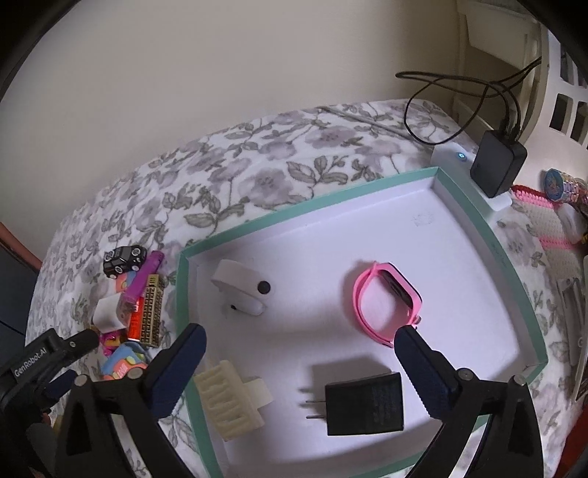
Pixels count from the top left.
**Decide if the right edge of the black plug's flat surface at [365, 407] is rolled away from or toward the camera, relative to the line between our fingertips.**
Toward.

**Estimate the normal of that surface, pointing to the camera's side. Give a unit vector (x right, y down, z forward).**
[-0.25, -0.58, -0.78]

